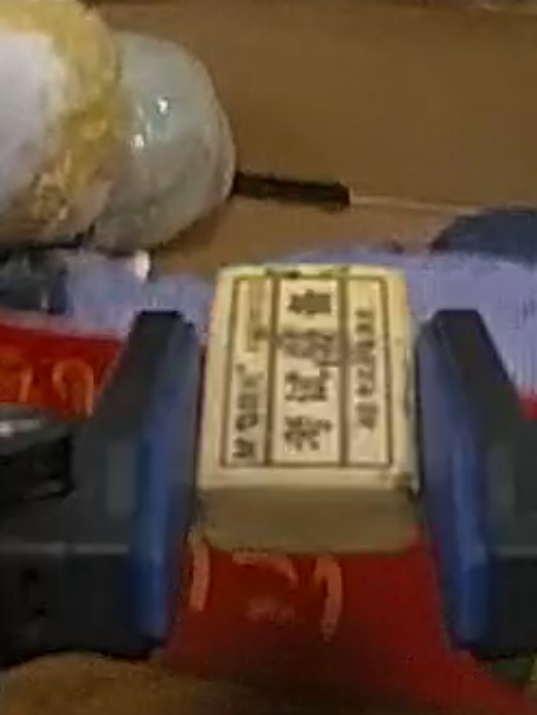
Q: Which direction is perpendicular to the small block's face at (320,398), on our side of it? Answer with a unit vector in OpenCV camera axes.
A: x=0.00, y=-0.82, z=-0.57
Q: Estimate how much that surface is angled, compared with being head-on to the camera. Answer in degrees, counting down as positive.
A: -54
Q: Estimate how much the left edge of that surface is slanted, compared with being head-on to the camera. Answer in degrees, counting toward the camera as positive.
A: 1
